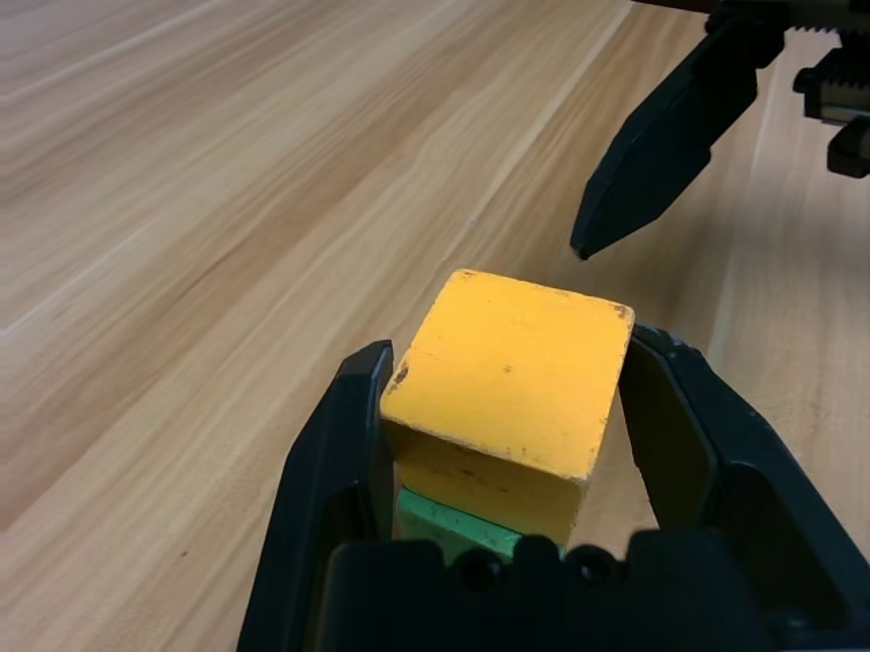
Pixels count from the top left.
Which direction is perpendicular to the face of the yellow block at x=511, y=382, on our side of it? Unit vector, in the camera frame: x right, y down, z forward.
(-0.15, -0.59, -0.79)
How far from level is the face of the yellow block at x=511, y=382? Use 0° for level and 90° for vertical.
9°.
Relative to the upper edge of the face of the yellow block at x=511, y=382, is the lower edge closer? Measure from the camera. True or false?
True.
